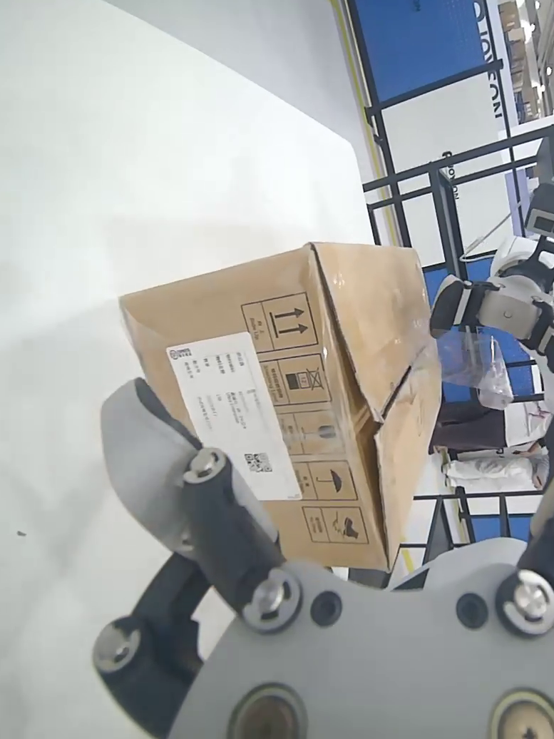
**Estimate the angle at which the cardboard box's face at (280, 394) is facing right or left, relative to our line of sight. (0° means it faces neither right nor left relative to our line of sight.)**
Left by 33°.

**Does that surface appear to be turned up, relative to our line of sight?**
No.

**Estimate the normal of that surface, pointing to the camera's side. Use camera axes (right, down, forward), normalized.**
x=-0.52, y=0.29, z=-0.81

